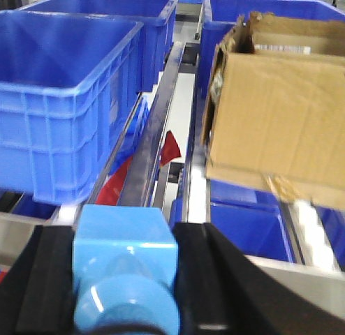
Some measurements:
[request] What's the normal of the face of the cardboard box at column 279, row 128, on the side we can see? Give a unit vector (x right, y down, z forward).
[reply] x=-0.21, y=0.51, z=-0.84
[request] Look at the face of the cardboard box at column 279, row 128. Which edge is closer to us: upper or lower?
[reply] the upper edge
